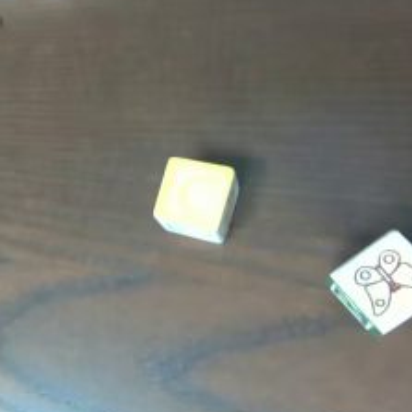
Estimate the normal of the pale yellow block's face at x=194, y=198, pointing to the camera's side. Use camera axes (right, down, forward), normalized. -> (-0.15, -0.23, -0.96)
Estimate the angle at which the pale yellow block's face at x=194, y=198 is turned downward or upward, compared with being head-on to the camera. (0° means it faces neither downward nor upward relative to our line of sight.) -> up by 14°
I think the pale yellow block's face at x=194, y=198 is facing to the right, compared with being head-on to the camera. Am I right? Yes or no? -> no
